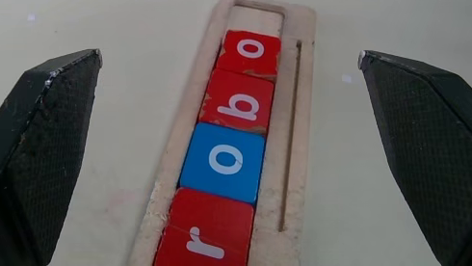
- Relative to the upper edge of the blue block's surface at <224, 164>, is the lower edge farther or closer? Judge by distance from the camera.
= Closer
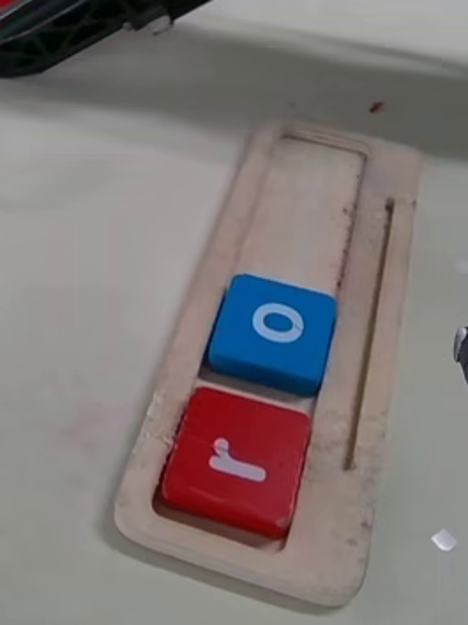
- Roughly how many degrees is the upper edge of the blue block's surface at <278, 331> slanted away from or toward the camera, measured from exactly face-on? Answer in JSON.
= {"direction": "away", "degrees": 36}
